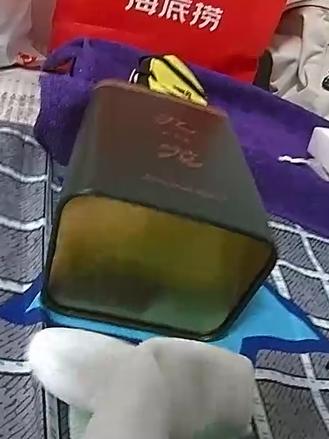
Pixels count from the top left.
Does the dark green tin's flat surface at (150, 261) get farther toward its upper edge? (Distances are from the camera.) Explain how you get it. Normal (right, down, forward): x=0.01, y=0.61, z=-0.79
Result: No
